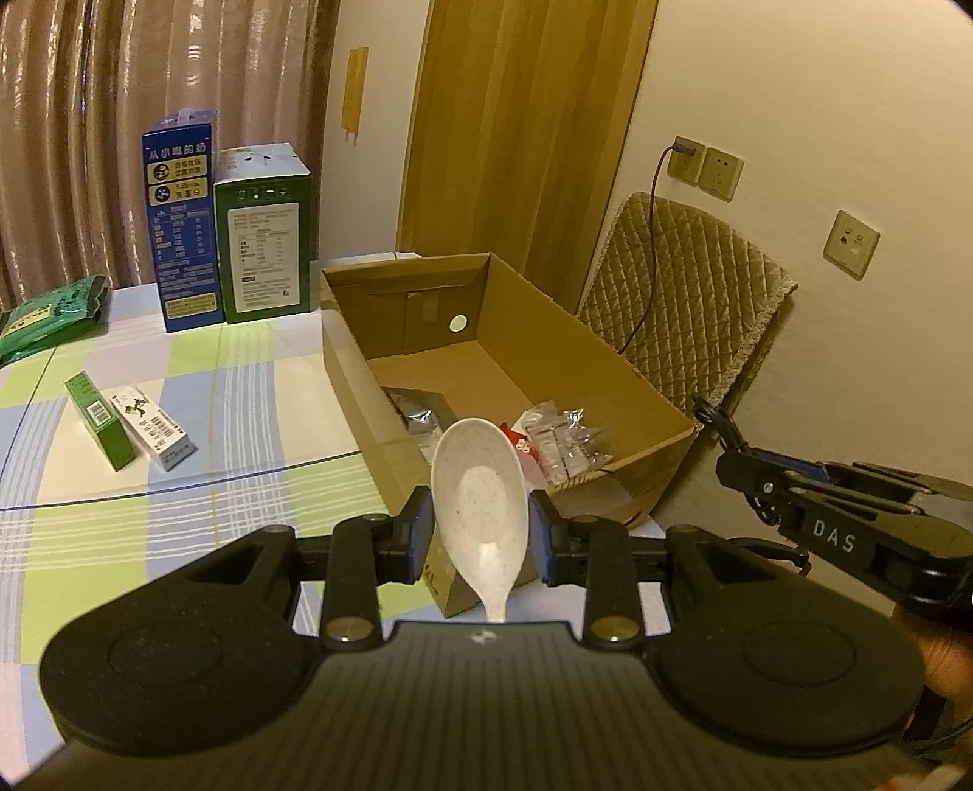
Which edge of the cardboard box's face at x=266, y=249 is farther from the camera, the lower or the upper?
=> Lower.
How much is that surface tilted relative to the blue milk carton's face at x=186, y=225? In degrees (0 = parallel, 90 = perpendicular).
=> 2 deg.
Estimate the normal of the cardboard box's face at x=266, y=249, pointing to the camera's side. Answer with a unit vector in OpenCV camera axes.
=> x=0.46, y=0.62, z=-0.63
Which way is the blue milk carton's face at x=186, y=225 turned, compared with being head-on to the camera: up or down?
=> Down.
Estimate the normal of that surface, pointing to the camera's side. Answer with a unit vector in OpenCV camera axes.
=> x=0.49, y=0.61, z=-0.62
